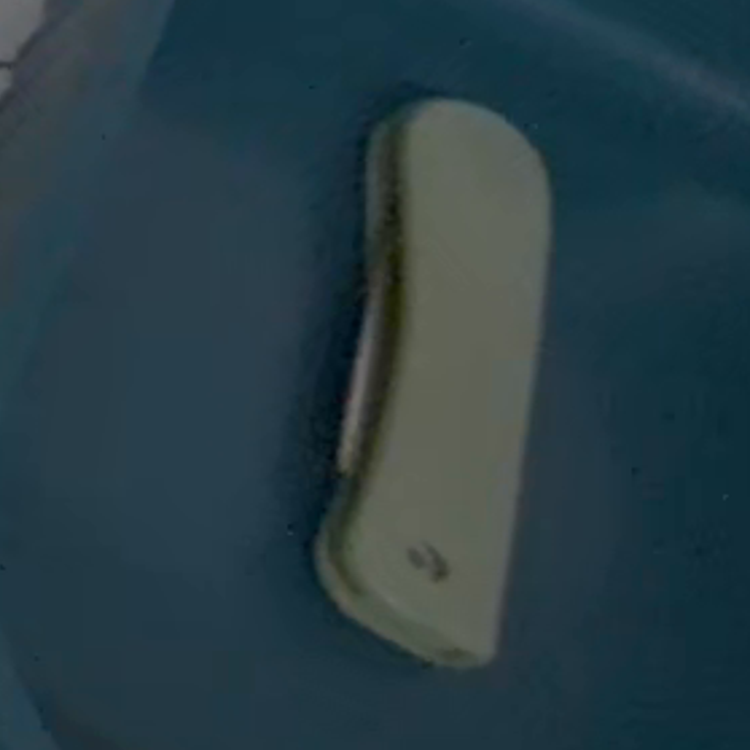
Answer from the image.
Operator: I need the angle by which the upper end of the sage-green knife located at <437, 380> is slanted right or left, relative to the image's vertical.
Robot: 6 degrees right
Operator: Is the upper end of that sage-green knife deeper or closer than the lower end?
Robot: deeper
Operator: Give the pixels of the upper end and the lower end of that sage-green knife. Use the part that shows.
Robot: <465, 98> and <409, 662>
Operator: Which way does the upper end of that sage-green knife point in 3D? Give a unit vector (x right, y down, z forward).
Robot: [0.11, -0.82, 0.56]
